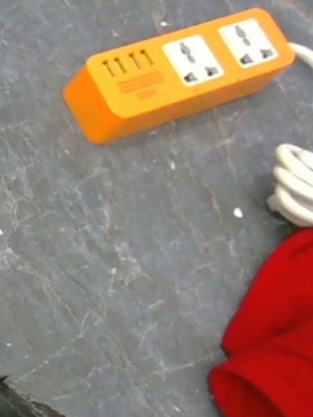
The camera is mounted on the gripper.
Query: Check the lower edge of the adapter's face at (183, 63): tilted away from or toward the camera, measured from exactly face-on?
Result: toward
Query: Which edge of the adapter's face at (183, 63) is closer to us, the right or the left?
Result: left
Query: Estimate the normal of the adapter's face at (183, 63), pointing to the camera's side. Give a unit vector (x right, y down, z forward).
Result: (0.57, -0.41, -0.71)
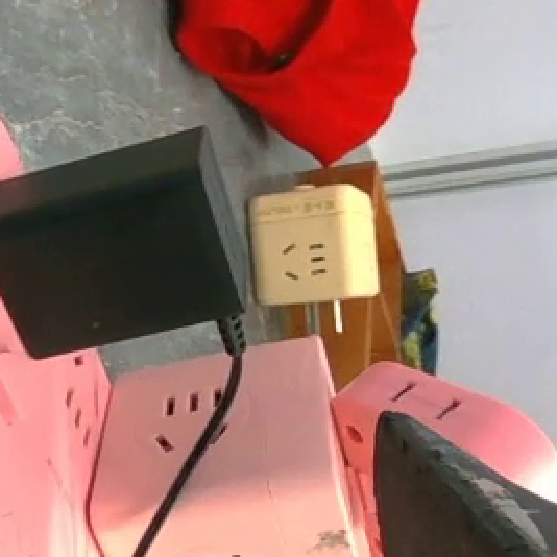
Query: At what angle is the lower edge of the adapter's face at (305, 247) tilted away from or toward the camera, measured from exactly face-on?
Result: toward by 2°
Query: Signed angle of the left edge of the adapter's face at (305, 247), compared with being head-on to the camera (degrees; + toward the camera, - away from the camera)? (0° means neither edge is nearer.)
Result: -14
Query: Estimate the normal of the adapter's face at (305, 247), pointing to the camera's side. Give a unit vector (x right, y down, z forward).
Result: (-0.26, 0.00, -0.96)
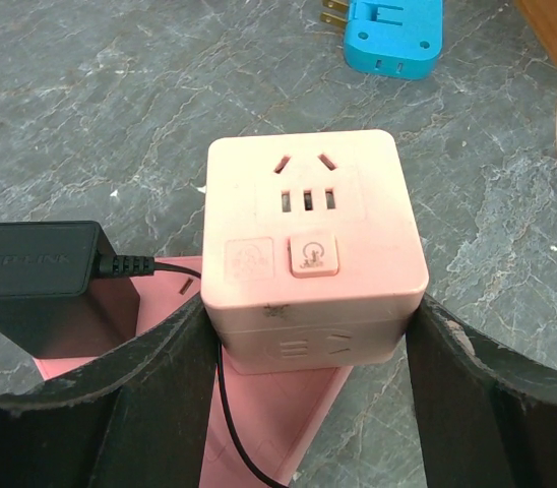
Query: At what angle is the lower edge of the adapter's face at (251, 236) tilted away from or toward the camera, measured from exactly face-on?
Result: toward by 34°
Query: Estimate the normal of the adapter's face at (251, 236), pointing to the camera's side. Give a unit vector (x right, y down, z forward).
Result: (-0.06, -0.53, -0.84)
